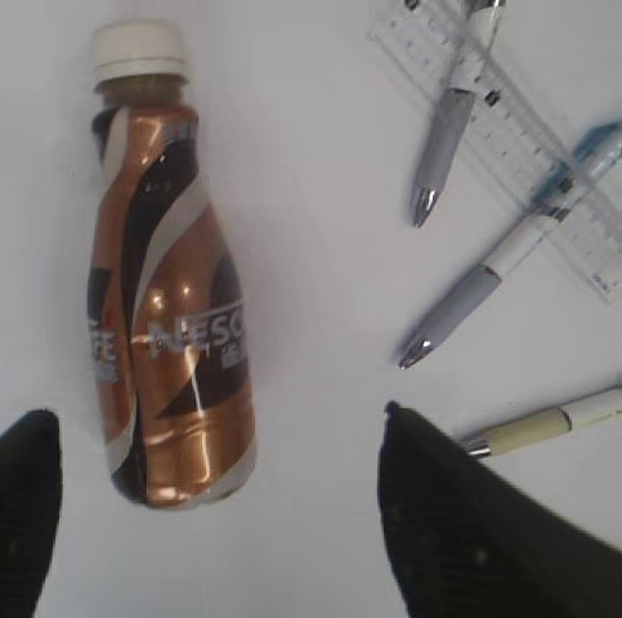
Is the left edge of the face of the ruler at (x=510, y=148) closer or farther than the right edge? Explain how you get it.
Normal (right, down, forward): x=0.23, y=0.31, z=-0.92
Result: closer
